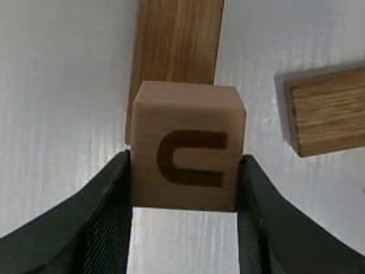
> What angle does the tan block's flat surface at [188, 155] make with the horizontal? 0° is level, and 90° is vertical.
3°
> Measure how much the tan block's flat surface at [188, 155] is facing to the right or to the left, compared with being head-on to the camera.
left by 1°
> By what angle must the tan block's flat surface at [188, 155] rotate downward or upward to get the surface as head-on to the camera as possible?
turn it up by 20°
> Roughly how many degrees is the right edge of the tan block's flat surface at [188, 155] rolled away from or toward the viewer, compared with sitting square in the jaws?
away by 1°
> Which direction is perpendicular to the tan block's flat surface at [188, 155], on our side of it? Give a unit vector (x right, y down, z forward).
(-0.03, 0.31, -0.95)
